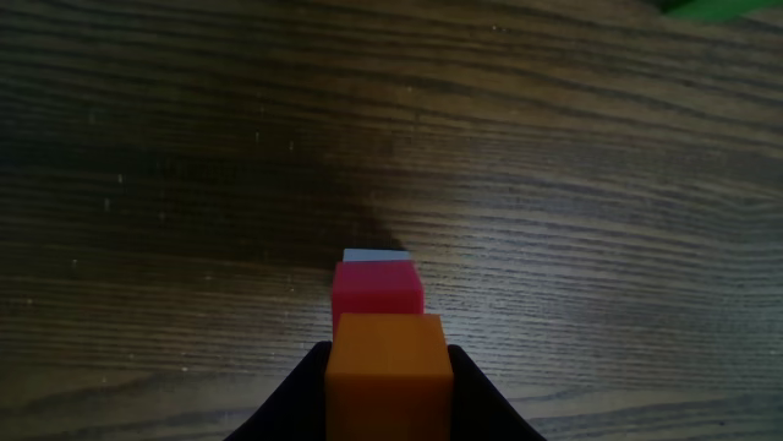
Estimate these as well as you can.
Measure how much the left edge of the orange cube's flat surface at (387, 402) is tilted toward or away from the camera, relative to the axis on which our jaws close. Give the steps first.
Normal (right, down, forward): (0.01, 0.13, -0.99)
Line between the fingertips: (1.00, 0.01, -0.04)
Result: 3 deg toward
